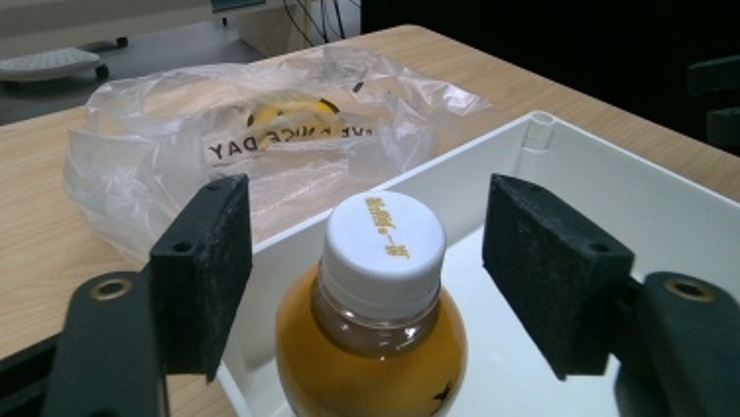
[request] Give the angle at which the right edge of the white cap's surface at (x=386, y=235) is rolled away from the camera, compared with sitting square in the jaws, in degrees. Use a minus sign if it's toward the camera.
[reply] 2
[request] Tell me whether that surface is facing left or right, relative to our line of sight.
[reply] Right.
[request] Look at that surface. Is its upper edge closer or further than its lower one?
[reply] Further.
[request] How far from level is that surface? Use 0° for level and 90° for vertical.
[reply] 4°.
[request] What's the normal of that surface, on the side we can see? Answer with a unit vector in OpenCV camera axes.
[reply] (0.11, -0.69, -0.72)
